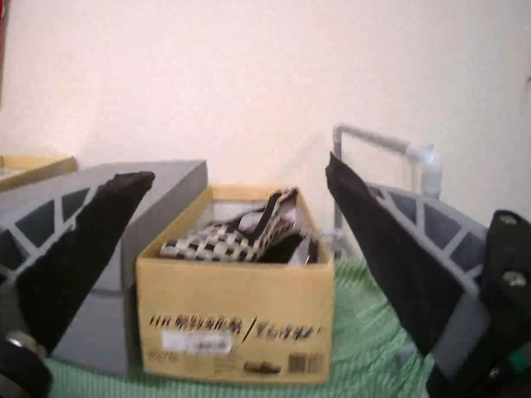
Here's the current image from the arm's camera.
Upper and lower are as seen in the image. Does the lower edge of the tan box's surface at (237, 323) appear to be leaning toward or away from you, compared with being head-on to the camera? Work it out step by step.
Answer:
Normal (right, down, forward): [0.05, 0.19, -0.98]
Result: away from me
